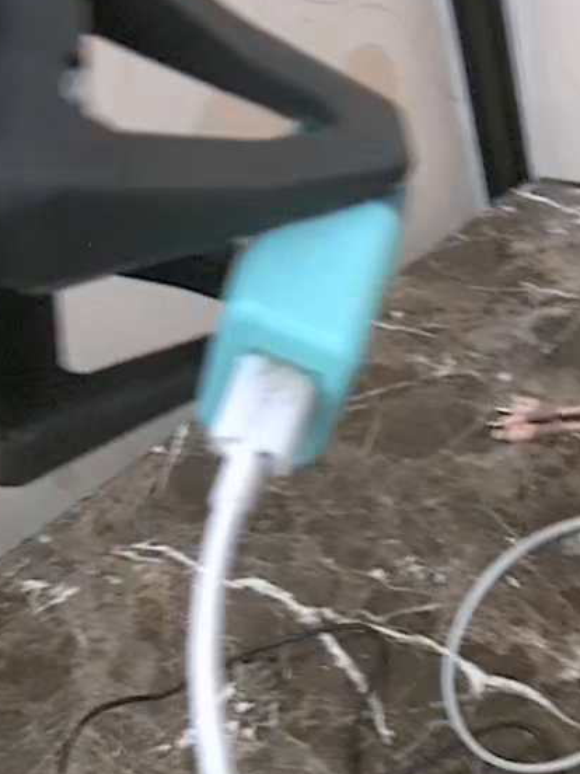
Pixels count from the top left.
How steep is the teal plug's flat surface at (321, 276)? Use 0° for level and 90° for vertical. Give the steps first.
Normal (right, down, forward): [0.21, -0.50, -0.84]
Up: [-0.32, -0.82, -0.48]
Result: 42°
